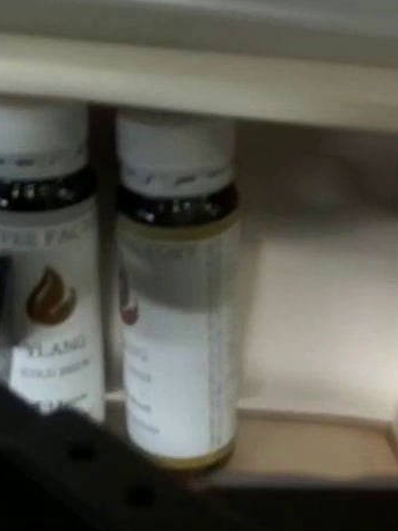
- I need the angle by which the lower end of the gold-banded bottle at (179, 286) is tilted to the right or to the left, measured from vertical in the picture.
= 1° right
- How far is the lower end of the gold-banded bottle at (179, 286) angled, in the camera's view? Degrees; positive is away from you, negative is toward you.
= 28
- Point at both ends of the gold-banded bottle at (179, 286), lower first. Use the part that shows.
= (182, 473) and (175, 107)
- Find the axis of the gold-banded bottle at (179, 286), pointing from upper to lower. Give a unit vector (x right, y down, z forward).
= (0.00, 0.91, 0.42)
